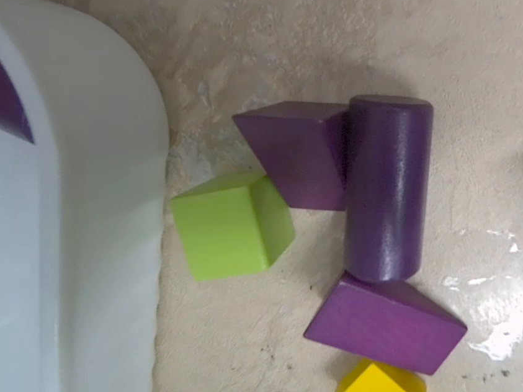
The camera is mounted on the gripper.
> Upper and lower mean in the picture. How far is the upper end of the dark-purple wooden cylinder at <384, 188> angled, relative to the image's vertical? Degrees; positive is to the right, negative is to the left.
2
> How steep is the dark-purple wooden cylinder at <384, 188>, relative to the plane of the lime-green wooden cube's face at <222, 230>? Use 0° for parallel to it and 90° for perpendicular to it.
1 deg
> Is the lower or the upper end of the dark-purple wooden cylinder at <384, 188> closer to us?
the upper end
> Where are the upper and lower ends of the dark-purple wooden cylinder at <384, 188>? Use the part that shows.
<388, 96> and <381, 282>
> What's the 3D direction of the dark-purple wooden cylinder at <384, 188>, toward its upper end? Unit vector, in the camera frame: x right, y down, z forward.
[-0.04, -0.95, -0.31]
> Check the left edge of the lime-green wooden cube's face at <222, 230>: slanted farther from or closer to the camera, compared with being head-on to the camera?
farther from the camera
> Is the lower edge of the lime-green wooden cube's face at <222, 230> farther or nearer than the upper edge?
farther
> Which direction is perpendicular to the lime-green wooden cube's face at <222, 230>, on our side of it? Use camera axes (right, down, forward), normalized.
[-0.37, 0.28, -0.89]
